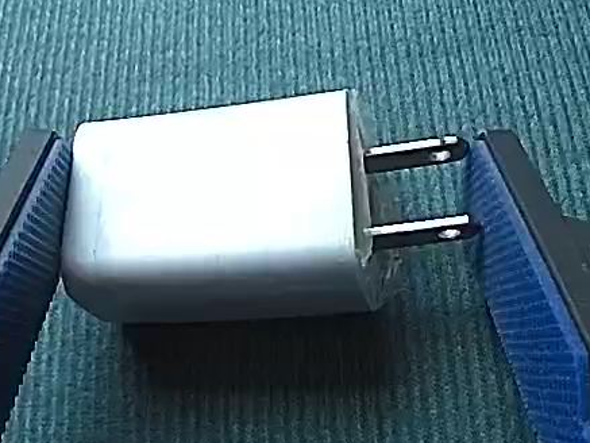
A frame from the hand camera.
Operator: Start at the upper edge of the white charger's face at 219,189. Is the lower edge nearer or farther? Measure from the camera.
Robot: nearer
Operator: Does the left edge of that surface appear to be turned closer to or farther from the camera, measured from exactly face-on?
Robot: farther
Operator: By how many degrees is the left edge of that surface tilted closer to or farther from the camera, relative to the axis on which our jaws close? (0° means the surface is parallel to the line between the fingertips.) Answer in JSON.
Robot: {"direction": "farther", "degrees": 13}
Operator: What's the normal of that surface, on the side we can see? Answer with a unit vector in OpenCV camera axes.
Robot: (-0.19, -0.29, -0.94)
